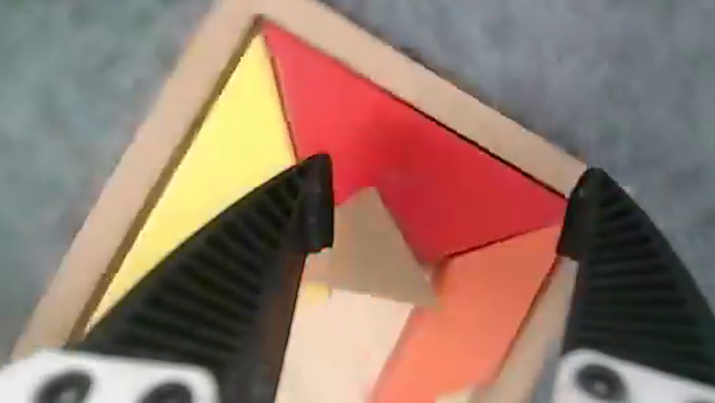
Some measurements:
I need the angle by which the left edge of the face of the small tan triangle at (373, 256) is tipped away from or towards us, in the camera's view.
0°

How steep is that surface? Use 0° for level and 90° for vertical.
8°

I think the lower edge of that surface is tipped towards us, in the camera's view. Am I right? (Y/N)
N

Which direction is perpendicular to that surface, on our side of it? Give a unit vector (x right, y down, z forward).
[-0.02, 0.32, -0.95]

